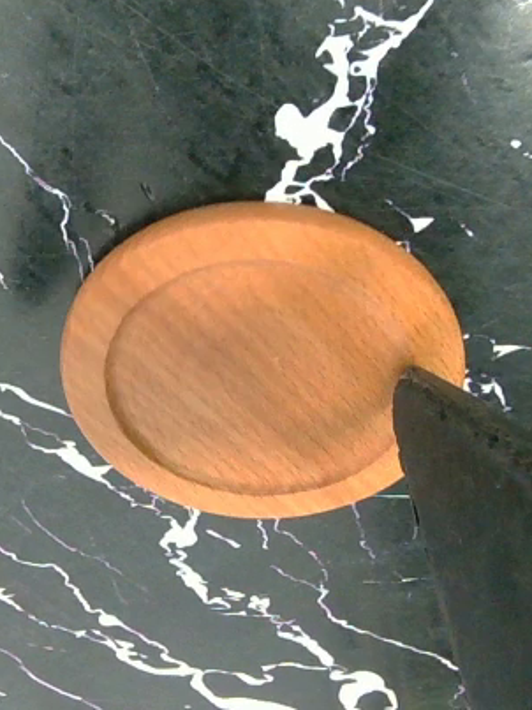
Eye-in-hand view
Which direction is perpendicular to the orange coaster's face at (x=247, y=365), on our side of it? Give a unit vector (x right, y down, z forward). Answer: x=0.00, y=0.60, z=-0.80
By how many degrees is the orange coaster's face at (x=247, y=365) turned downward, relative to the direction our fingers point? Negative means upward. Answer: -18
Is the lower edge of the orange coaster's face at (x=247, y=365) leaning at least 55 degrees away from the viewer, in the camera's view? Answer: Nope.
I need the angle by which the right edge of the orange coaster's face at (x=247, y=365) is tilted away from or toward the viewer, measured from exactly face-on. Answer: Toward by 1 degree.
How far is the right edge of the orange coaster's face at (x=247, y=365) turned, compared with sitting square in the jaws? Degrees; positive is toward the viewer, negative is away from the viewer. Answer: 4
